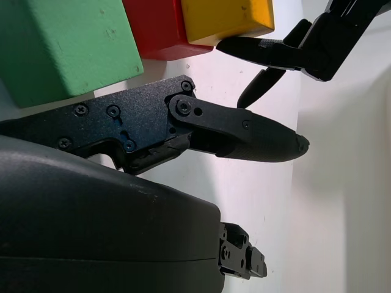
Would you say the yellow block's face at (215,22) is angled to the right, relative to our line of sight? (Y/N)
N
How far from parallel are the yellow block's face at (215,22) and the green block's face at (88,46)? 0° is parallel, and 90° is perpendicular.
90°
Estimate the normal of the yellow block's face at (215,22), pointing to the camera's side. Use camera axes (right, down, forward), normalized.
x=-0.52, y=0.34, z=-0.79
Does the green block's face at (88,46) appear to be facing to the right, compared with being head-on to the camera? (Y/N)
Y
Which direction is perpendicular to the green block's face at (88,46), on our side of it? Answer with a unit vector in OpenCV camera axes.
x=0.83, y=-0.01, z=-0.56
